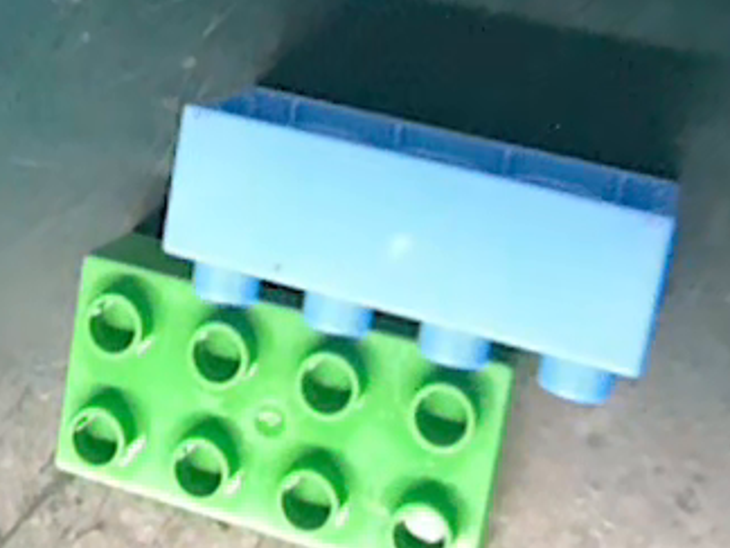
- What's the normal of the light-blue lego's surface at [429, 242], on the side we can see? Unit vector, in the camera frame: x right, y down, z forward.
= (-0.20, 0.12, -0.97)
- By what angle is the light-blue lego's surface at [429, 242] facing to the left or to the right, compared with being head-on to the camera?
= 9 degrees left
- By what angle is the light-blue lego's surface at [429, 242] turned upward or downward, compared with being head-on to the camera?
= 6 degrees down
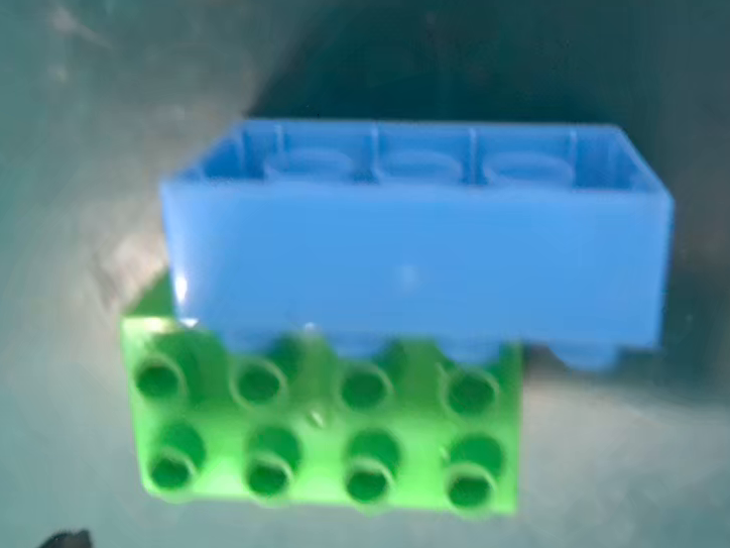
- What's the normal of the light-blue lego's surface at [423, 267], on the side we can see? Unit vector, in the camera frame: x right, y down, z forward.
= (-0.14, 0.39, -0.91)
